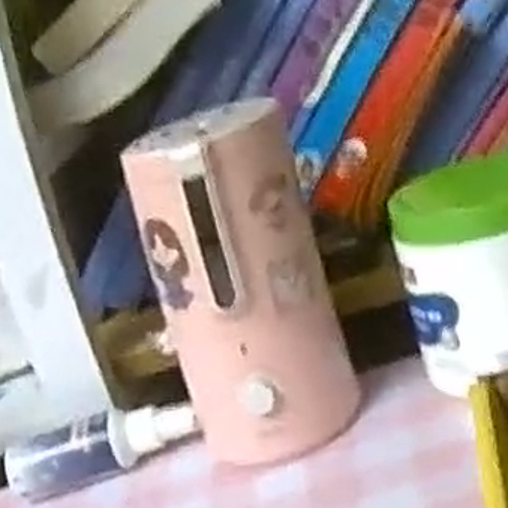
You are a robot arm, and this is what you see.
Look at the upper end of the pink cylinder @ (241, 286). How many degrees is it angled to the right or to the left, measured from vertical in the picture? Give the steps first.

Ends: upper (196, 113); lower (296, 456)
Result: 16° to the left

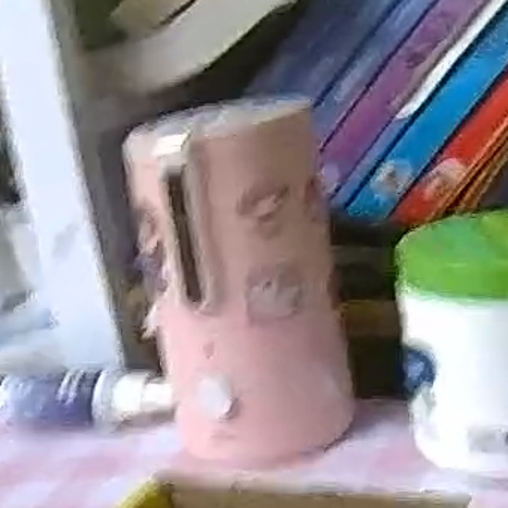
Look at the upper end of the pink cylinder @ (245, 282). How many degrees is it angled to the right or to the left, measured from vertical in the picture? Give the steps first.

Ends: upper (215, 105); lower (279, 461)
Result: 10° to the left

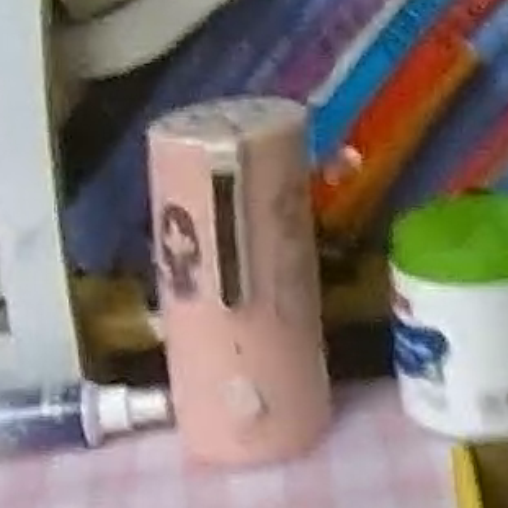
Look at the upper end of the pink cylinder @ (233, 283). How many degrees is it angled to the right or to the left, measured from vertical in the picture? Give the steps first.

Ends: upper (219, 100); lower (260, 465)
Result: 6° to the left

